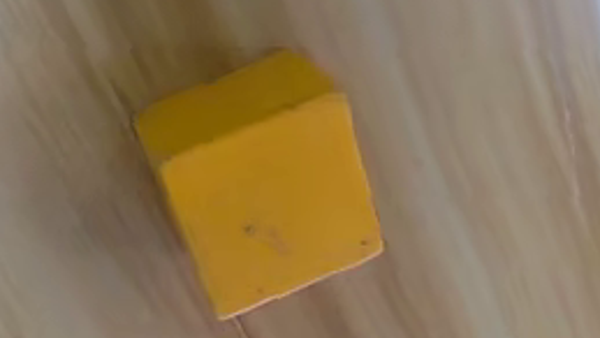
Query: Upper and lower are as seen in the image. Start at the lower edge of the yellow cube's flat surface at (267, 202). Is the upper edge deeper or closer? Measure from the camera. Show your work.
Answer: Normal (right, down, forward): x=0.32, y=0.27, z=-0.91
Result: closer
